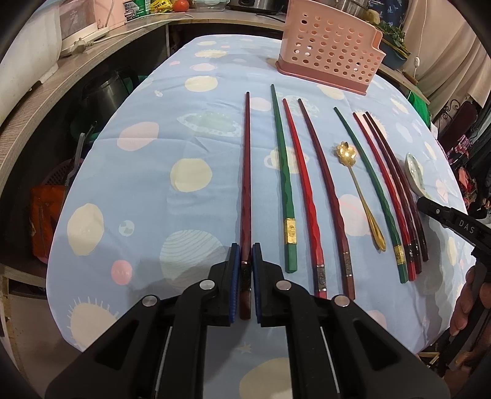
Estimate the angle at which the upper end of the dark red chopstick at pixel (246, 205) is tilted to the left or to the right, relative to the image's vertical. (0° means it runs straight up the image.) right by 1 degree
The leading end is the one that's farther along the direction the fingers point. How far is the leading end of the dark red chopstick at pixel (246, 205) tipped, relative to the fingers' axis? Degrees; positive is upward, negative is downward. 47
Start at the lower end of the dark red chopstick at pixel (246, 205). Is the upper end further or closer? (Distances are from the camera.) further
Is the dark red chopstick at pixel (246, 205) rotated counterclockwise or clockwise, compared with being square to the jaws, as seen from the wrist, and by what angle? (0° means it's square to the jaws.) CW by 1 degree
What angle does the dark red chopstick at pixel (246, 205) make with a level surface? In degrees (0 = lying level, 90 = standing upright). 1 degree
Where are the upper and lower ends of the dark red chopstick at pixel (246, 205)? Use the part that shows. (247, 91) and (244, 319)
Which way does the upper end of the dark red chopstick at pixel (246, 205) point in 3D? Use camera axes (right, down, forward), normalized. (0.01, -0.88, 0.47)
